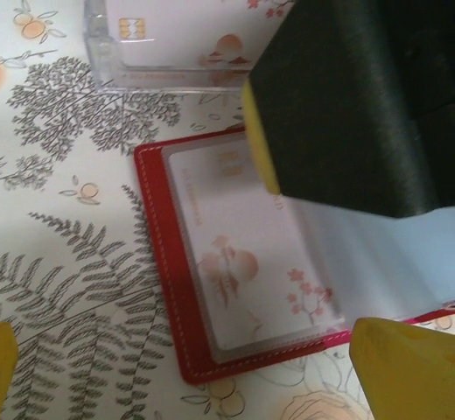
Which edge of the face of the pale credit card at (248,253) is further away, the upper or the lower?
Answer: the upper edge
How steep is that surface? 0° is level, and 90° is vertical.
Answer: 1 degree
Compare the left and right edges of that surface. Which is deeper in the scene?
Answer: the right edge
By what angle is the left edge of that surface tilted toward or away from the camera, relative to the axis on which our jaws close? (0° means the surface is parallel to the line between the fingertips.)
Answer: toward the camera by 3 degrees
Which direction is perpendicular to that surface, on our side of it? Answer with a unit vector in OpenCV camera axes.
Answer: [0.17, -0.33, -0.93]
